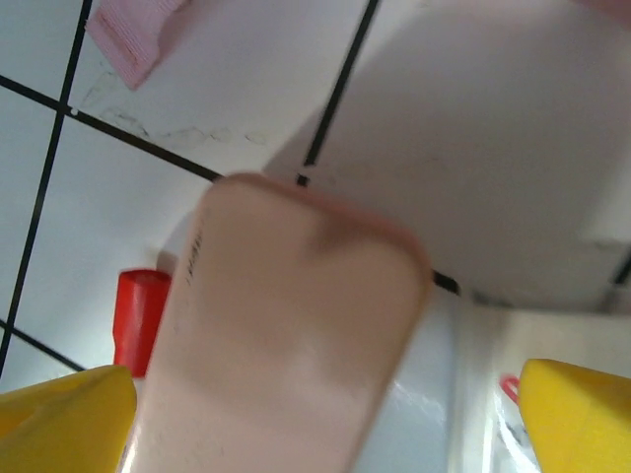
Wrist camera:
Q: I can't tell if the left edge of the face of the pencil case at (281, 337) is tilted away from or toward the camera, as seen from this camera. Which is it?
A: away
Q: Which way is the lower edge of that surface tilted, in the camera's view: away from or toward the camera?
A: away
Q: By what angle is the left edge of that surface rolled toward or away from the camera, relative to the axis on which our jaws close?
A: 12 degrees away
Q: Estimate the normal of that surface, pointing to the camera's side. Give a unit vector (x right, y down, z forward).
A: x=-0.22, y=0.15, z=-0.96
